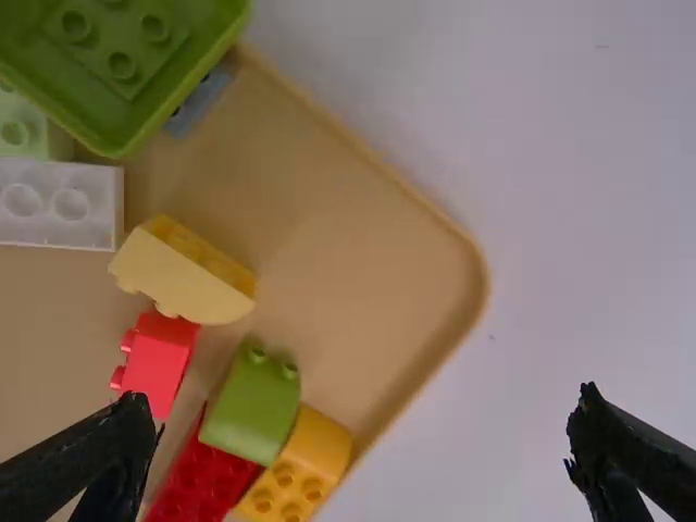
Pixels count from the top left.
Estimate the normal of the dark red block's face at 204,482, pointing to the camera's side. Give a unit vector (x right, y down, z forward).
x=0.07, y=0.19, z=-0.98
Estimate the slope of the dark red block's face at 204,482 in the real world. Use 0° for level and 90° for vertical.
6 degrees.
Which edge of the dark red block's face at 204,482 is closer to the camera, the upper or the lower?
The upper edge.
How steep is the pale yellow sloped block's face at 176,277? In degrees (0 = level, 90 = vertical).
2 degrees.
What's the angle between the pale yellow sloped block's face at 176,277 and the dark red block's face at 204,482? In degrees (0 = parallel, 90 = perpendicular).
3 degrees.
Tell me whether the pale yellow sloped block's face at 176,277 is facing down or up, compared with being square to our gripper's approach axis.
Up.
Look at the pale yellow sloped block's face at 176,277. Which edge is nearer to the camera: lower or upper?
The upper edge.
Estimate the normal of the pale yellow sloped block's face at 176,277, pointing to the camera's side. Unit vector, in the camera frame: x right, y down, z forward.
x=0.12, y=0.22, z=-0.97
